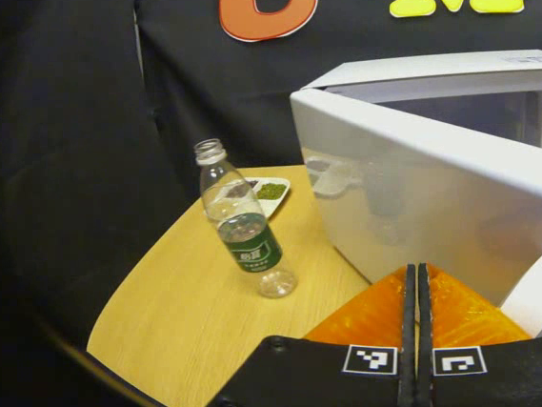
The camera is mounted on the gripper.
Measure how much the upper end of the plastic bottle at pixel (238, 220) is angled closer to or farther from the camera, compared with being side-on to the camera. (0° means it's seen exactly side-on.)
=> Closer by 24 degrees
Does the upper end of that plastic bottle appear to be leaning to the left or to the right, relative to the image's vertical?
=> Left
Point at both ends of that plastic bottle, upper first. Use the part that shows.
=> (206, 140) and (284, 296)
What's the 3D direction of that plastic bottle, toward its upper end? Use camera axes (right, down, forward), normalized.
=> (-0.33, -0.88, -0.35)
